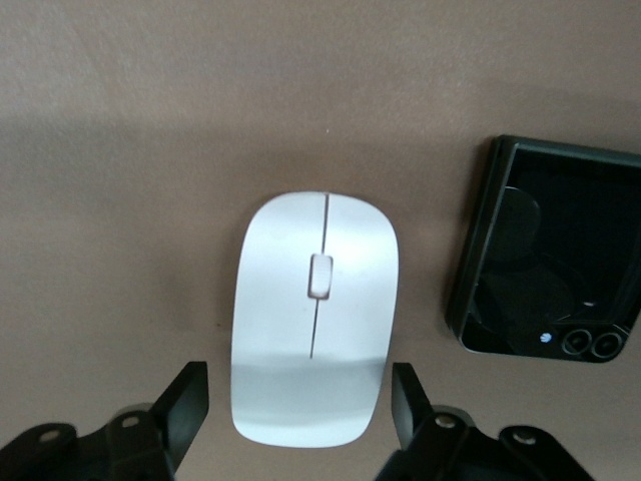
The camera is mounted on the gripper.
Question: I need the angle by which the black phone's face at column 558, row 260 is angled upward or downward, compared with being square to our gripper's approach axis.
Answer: 14 degrees downward

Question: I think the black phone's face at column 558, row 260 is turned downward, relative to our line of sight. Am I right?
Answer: yes

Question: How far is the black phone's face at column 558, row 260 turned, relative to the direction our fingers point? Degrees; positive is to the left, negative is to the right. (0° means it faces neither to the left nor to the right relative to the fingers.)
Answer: -3

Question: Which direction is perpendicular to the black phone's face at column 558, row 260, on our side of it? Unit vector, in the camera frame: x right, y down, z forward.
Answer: x=0.04, y=0.31, z=-0.95

